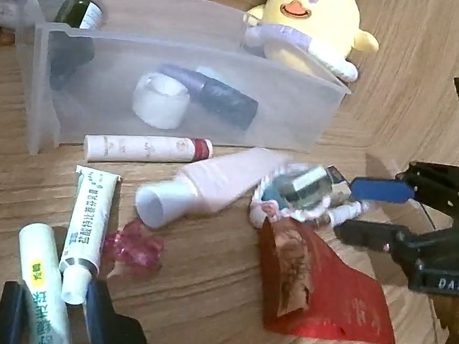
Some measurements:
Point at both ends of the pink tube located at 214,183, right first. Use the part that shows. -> 290,150 and 137,215
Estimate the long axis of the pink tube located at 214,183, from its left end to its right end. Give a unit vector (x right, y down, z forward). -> [0.52, -0.20, 0.83]
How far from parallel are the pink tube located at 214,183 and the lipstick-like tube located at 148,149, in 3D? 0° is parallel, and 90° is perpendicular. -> 23 degrees
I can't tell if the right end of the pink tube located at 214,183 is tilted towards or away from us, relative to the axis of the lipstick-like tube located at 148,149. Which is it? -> Away from us
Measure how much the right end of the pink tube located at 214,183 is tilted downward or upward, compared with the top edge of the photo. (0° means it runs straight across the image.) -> 23 degrees upward
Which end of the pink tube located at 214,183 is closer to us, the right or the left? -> The left end
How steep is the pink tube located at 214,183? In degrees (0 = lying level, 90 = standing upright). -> 4 degrees
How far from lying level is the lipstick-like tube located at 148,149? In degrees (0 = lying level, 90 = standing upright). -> 0 degrees
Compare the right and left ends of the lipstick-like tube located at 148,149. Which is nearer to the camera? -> The left end
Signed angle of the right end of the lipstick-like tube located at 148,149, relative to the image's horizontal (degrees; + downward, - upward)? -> 2
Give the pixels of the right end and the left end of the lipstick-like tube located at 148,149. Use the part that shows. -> 213,152 and 83,148
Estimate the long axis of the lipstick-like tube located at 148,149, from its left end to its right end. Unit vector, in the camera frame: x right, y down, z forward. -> [0.78, 0.01, 0.63]
